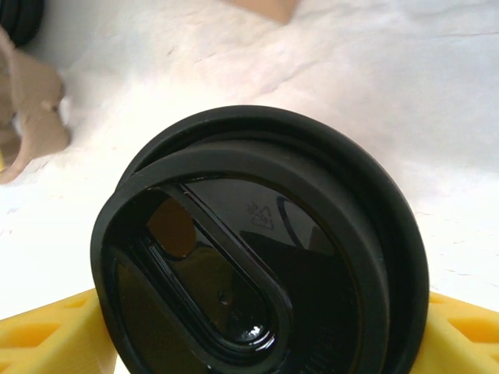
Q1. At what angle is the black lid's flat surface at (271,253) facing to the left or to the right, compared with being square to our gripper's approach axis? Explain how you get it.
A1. Normal (right, down, forward): x=-0.34, y=0.22, z=-0.91
Fingers: x=-0.01, y=-0.44, z=0.90
Result: To the left by 21 degrees.

